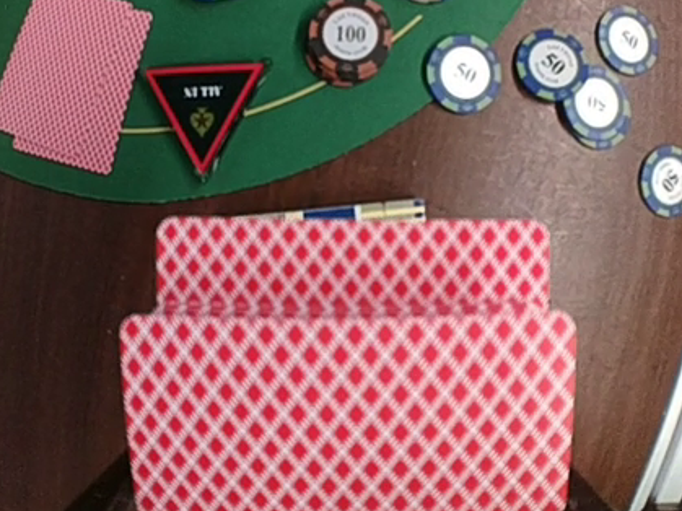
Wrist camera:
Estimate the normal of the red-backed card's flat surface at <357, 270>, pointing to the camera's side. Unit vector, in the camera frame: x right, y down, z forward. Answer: [-0.06, 0.02, -1.00]
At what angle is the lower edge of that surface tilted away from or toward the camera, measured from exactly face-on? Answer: Away by 3°
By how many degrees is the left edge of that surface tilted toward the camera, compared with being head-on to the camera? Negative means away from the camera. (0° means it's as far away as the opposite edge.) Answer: -2
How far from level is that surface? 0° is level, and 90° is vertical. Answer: 7°
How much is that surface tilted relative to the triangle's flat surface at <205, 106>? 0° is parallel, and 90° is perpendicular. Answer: 7°
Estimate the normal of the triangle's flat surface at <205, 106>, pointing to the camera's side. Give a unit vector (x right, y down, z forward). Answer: [0.01, 0.12, -0.99]
